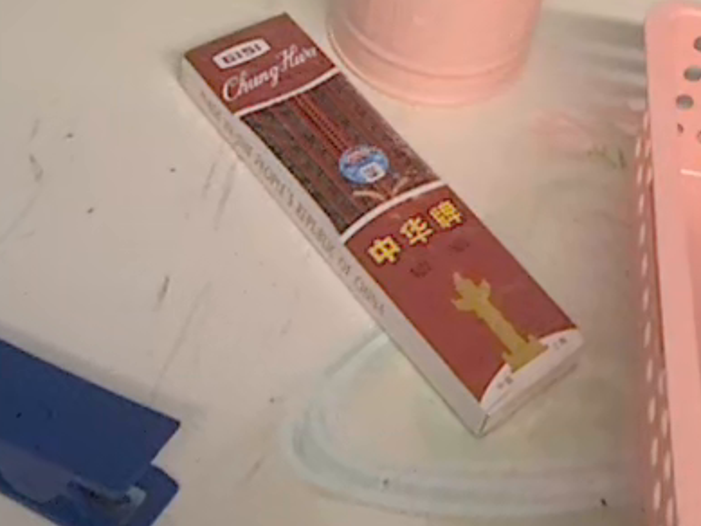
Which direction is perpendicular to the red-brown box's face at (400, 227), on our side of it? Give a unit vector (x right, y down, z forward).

[0.07, -0.62, -0.79]

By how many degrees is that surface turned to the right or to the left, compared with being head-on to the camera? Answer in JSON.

{"direction": "right", "degrees": 7}

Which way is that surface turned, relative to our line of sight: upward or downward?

Up

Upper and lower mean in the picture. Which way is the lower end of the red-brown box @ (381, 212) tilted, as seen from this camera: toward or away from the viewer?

Toward

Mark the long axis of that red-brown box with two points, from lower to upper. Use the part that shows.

(542, 401) and (220, 23)

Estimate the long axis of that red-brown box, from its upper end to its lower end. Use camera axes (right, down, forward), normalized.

[0.58, 0.66, -0.47]

